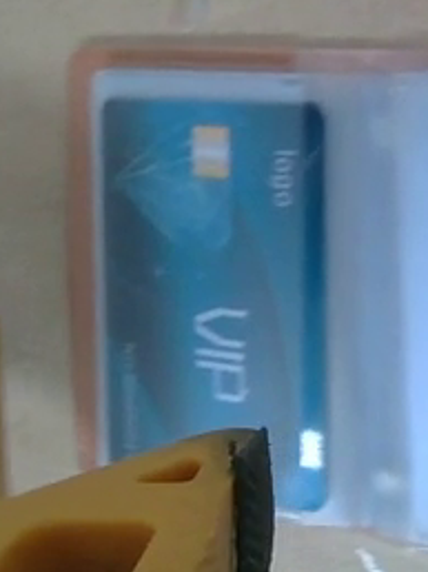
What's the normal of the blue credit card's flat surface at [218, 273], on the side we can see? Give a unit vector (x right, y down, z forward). x=-0.50, y=0.24, z=-0.83
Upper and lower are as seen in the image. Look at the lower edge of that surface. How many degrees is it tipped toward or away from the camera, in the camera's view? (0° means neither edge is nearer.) 16 degrees away
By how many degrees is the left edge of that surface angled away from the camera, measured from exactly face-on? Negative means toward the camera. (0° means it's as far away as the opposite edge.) 31
